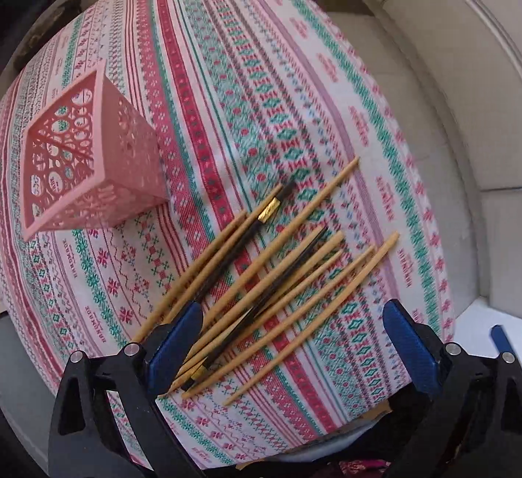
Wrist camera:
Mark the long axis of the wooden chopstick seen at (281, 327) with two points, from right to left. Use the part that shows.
(373, 246) and (183, 398)

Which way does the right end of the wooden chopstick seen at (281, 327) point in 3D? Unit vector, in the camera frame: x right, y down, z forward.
(0.77, -0.63, 0.02)

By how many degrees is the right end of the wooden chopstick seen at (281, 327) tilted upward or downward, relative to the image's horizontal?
upward by 39°

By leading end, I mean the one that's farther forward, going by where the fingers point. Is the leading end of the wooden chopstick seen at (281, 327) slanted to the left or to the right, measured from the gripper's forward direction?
to the right

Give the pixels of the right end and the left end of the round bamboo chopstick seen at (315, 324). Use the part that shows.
(397, 232) and (223, 404)

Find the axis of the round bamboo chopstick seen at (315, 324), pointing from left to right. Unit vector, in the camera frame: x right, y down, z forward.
(0.71, -0.71, 0.01)

